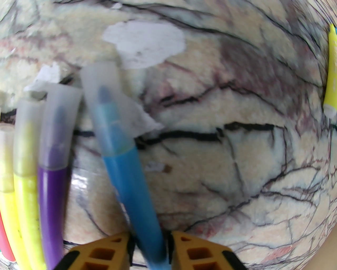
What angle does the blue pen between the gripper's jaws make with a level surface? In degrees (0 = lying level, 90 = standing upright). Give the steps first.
Ends: lower (164, 268); upper (93, 64)
Axis, upper to lower (right, down, forward): (0.25, 0.95, 0.18)
Up: (0.18, 0.21, -0.96)
Result: 4 deg
